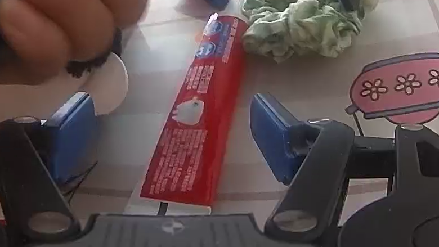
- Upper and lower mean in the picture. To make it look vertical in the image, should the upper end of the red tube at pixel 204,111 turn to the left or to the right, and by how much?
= Turn it left by 16 degrees.
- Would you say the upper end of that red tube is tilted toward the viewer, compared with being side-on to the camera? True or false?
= False.
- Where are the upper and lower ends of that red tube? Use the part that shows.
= 232,13 and 174,208
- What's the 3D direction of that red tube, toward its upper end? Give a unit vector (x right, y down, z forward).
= (0.23, -0.87, 0.45)
